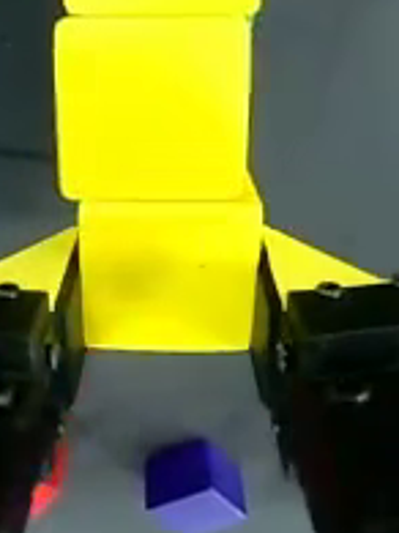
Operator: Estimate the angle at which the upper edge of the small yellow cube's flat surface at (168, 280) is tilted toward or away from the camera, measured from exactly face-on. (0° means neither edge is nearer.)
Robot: Toward the camera by 30 degrees.
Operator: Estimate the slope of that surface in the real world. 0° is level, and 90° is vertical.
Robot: 3 degrees.
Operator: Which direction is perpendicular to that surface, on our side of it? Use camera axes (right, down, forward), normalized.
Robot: (0.03, 0.47, -0.88)
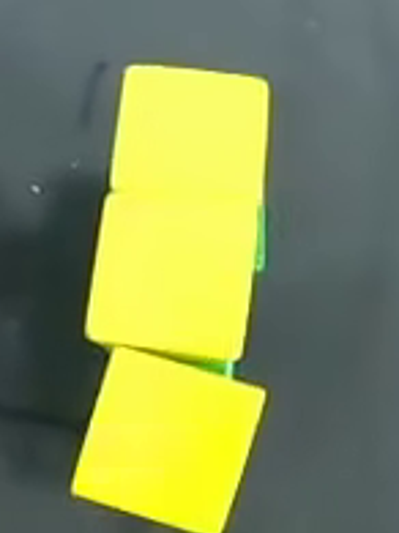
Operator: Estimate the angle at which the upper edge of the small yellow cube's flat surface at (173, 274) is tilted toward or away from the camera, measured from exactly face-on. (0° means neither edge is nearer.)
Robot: Away from the camera by 11 degrees.
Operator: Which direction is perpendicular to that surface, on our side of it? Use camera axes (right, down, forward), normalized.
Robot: (0.03, -0.21, -0.98)
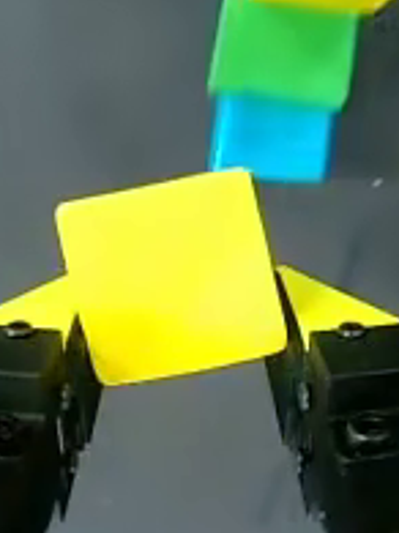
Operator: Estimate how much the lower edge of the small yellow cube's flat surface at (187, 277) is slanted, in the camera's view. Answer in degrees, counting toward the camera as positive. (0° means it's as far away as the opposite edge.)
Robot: -8
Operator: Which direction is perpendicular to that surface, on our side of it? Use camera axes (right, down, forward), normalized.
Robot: (-0.03, 0.11, -0.99)
